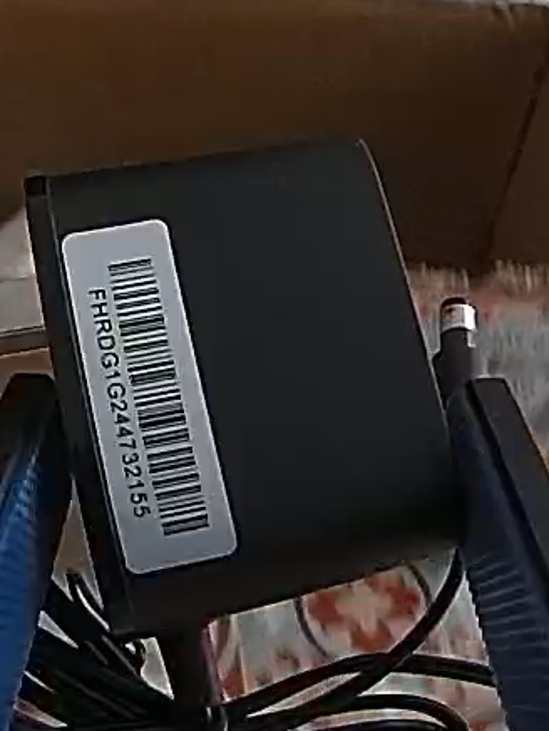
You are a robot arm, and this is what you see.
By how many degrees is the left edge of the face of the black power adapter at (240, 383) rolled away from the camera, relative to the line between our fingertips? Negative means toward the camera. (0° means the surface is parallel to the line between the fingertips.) -9
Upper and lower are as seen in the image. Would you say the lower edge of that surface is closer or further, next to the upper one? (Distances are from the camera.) Closer.
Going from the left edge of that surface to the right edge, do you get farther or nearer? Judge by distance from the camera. Farther.
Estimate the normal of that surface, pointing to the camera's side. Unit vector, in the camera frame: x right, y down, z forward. (0.18, -0.20, -0.96)
